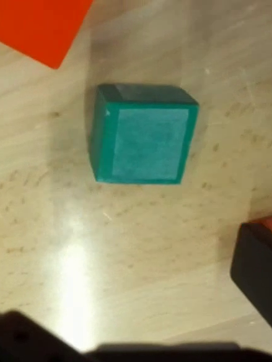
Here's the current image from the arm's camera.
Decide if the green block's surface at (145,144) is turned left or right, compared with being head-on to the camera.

right

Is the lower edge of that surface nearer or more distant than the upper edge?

more distant

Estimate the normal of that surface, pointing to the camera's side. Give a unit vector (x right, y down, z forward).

x=0.21, y=0.44, z=-0.87

